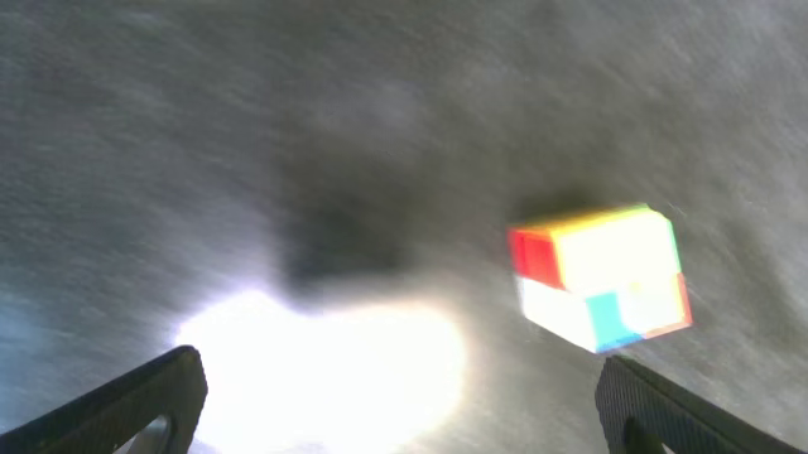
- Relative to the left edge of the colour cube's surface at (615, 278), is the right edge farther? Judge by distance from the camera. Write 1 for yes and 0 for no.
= 1
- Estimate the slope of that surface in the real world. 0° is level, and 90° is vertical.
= 1 degree.
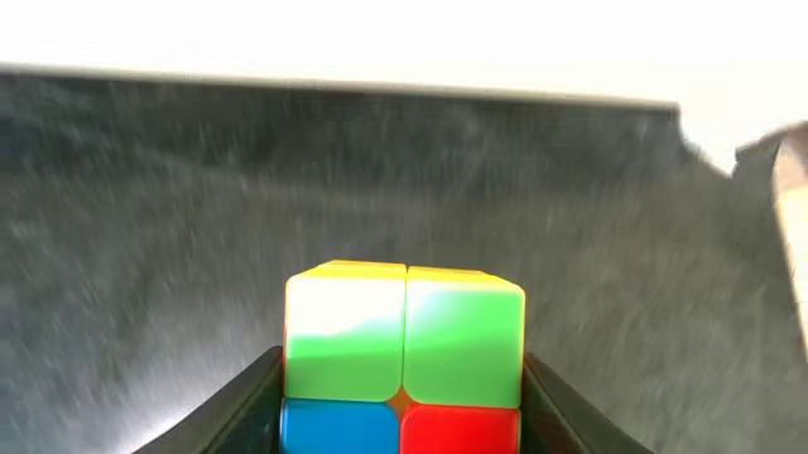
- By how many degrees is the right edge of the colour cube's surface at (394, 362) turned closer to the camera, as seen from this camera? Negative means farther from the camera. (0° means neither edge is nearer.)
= 2
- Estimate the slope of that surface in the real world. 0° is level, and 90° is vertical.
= 9 degrees.
